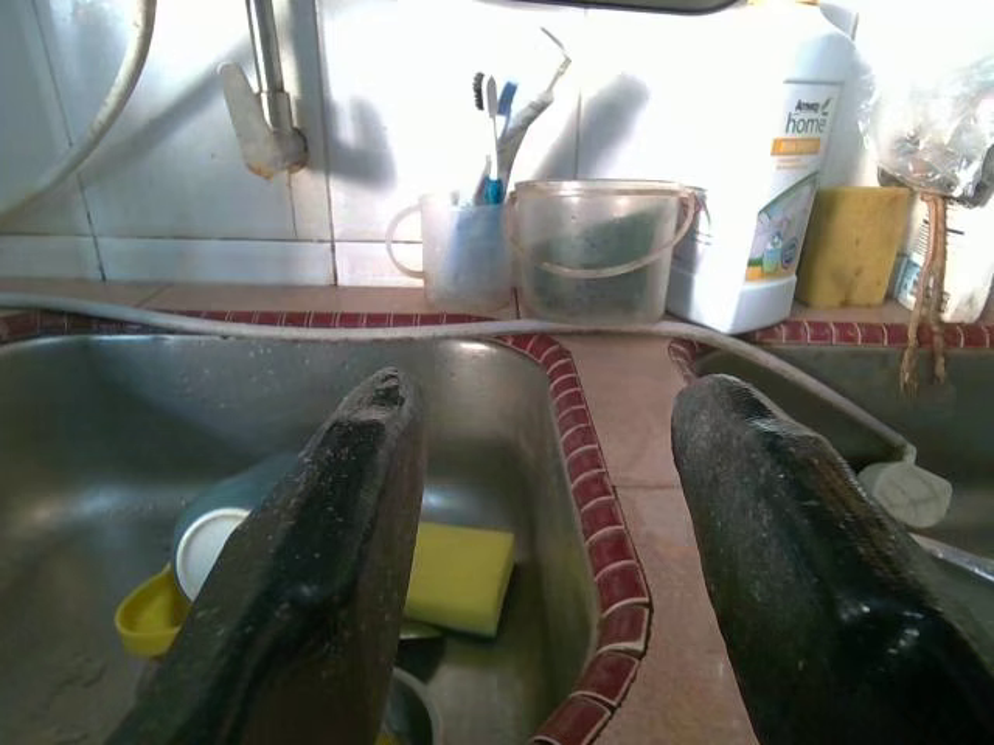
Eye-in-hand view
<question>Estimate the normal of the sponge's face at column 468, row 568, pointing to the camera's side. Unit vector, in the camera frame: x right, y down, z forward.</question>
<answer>(-0.05, -0.82, -0.57)</answer>
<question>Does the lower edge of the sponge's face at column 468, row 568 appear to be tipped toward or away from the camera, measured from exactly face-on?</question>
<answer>toward</answer>
